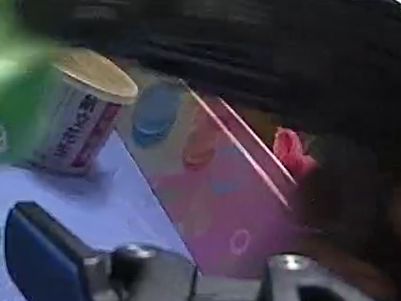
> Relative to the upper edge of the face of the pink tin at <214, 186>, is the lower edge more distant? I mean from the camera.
No
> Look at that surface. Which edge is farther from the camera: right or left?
The left edge
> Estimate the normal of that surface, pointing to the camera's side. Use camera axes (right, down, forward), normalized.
(-0.71, -0.31, -0.63)
